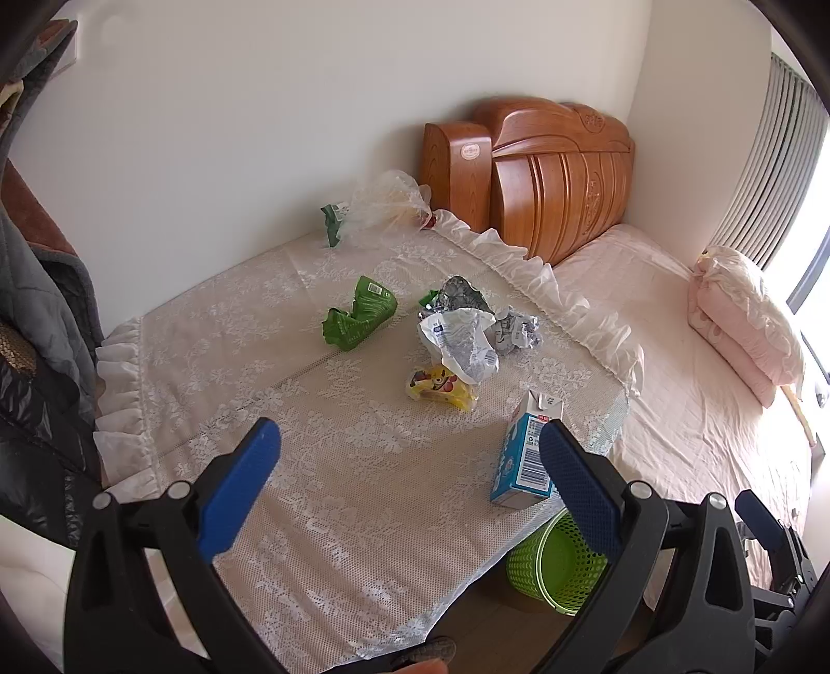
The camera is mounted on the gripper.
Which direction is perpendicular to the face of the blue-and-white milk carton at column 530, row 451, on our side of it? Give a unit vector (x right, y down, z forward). (0.09, -0.63, -0.77)
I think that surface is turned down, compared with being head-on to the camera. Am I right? nope
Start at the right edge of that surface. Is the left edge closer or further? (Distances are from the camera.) closer
